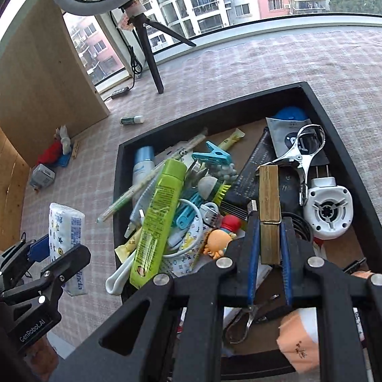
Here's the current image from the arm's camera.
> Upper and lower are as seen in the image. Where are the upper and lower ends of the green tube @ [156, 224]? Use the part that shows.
[179, 161] and [140, 289]
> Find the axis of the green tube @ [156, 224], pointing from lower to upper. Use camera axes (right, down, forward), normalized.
(0.35, -0.93, 0.14)
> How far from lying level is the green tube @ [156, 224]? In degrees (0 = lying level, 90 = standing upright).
3°
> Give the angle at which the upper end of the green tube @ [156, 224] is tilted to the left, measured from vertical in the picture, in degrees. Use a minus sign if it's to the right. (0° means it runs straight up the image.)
-17
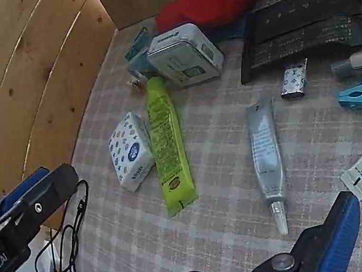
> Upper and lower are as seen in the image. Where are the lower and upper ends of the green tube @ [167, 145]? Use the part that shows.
[185, 211] and [156, 76]
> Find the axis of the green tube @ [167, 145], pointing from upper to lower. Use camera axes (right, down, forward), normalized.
(0.21, 0.84, -0.50)
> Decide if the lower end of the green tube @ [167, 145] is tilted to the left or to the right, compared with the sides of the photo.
right
